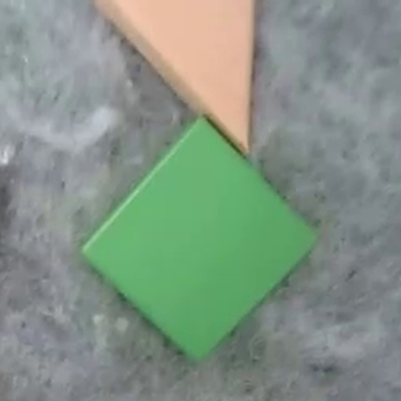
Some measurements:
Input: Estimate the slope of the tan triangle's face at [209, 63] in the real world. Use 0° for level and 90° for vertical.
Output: 3°
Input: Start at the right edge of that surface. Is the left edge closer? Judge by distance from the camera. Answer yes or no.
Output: yes
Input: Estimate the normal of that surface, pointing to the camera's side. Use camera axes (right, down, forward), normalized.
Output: [0.27, -0.01, -0.96]
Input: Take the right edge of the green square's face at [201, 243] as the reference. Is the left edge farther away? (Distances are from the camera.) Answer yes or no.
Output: no
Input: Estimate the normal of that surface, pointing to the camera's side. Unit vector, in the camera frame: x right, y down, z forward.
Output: [0.27, -0.04, -0.96]
